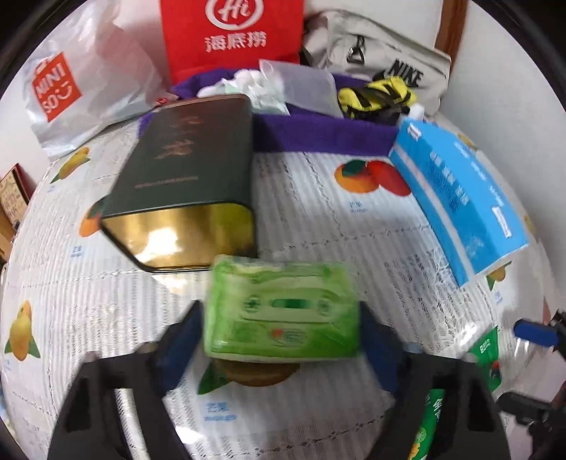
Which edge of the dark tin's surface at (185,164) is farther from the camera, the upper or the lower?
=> Upper.
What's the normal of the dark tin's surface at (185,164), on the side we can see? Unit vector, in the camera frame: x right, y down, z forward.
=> x=0.08, y=-0.55, z=-0.83
